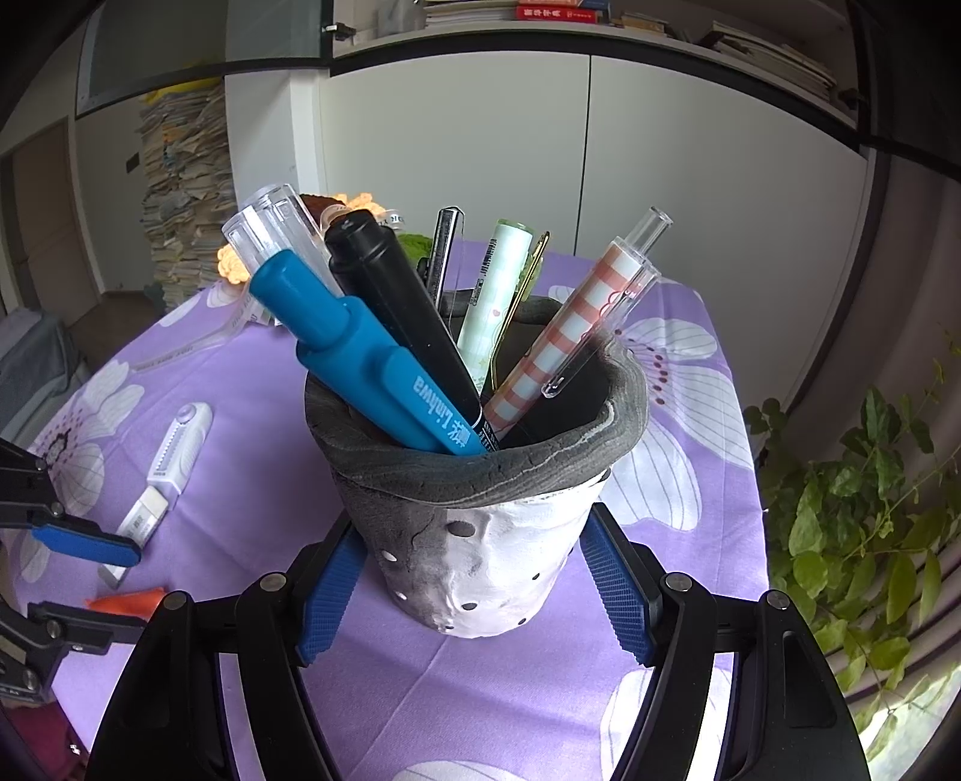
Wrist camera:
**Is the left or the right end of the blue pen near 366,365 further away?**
the right end

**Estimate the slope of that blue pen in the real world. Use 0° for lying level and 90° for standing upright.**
60°

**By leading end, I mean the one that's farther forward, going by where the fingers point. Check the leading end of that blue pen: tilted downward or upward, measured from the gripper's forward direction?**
downward

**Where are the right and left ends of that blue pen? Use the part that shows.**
476,464 and 262,264

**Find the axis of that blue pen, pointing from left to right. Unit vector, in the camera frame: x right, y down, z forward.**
[0.45, 0.55, 0.70]

